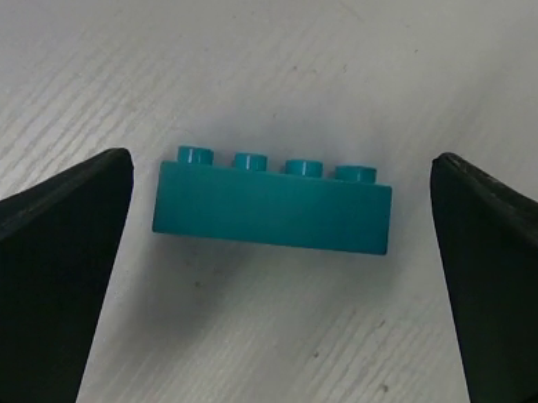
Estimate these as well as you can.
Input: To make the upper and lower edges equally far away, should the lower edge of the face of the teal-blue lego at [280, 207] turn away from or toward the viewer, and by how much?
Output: turn it 6° toward the viewer
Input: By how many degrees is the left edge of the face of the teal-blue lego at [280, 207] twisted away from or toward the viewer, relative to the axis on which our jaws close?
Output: 7° toward the viewer
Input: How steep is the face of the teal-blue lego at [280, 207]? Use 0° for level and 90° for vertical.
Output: 2°
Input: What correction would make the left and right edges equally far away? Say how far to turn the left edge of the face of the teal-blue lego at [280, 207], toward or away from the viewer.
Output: turn it 5° away from the viewer
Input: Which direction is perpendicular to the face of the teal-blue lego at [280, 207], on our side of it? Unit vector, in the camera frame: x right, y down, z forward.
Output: [0.07, 0.09, -0.99]
